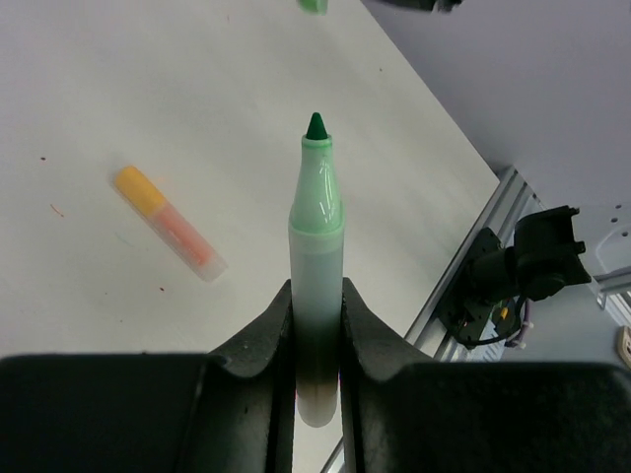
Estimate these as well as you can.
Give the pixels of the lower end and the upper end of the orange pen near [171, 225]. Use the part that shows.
[217, 276] and [121, 170]
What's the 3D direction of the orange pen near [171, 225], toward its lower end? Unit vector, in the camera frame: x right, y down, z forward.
x=0.63, y=0.76, z=0.17
